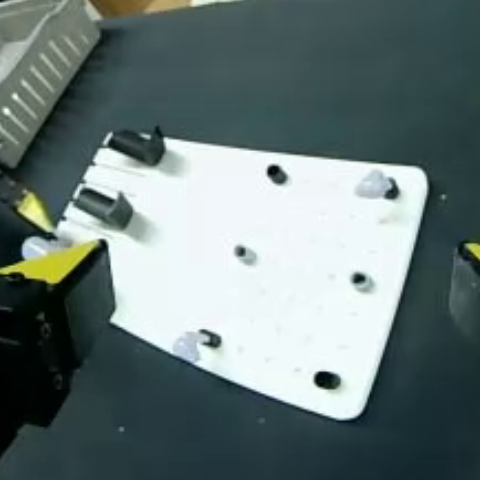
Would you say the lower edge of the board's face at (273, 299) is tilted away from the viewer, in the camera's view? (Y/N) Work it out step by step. Normal (right, down, forward): x=-0.46, y=-0.37, z=-0.81
Result: N
